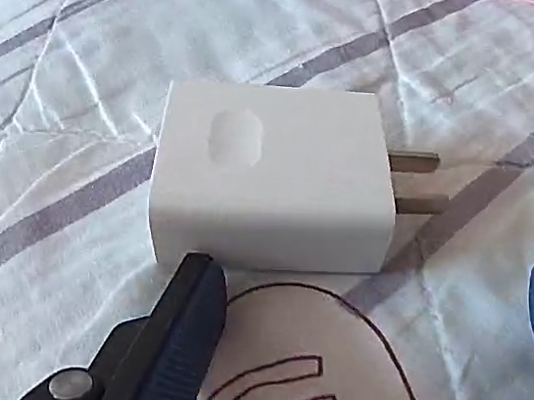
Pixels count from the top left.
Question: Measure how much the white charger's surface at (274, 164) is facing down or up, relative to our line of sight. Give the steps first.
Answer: Normal (right, down, forward): [0.03, -0.56, -0.83]
Result: up by 38 degrees

